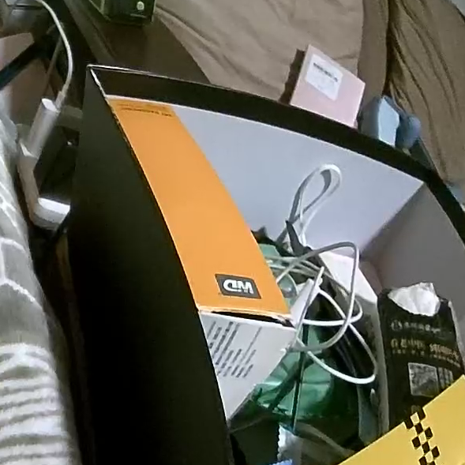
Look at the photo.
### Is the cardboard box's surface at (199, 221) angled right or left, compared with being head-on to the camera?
right

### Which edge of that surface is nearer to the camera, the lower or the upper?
lower

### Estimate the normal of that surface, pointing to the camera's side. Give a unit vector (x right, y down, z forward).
[0.41, -0.77, -0.50]

